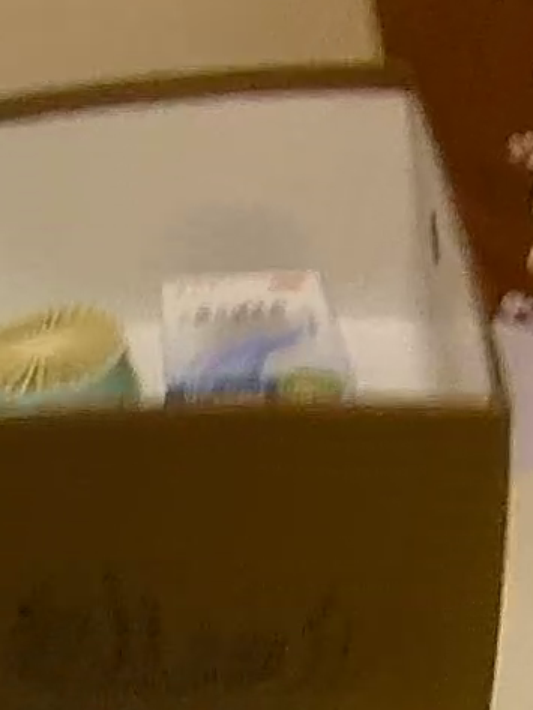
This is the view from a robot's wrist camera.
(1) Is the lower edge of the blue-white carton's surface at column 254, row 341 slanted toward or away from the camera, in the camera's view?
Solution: toward
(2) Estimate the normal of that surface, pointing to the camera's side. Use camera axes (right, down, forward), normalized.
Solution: (-0.06, -0.86, -0.51)
